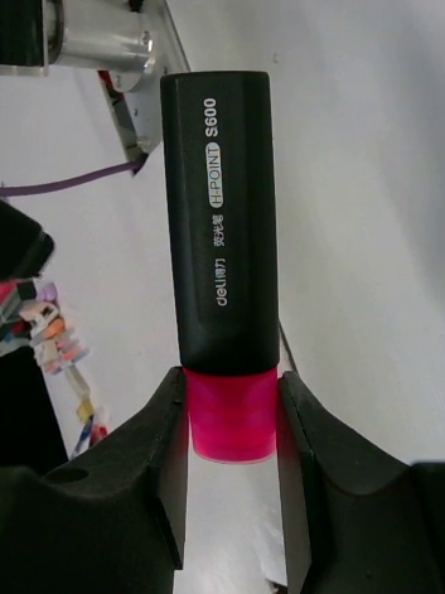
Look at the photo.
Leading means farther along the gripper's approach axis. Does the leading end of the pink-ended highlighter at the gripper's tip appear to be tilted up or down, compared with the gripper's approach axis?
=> Up
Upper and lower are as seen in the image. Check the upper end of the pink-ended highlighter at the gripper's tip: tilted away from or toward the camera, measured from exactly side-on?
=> Toward
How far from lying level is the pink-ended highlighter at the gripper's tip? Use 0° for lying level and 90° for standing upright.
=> 4 deg
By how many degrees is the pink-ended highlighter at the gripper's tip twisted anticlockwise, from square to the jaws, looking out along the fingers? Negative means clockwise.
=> 1
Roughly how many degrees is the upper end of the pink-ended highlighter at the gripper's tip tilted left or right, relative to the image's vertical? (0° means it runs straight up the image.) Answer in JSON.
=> {"direction": "left", "degrees": 2}
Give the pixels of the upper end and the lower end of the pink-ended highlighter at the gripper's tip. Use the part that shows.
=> [221, 72] and [232, 462]
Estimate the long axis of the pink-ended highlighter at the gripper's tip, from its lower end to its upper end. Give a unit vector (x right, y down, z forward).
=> [-0.03, -0.93, -0.37]
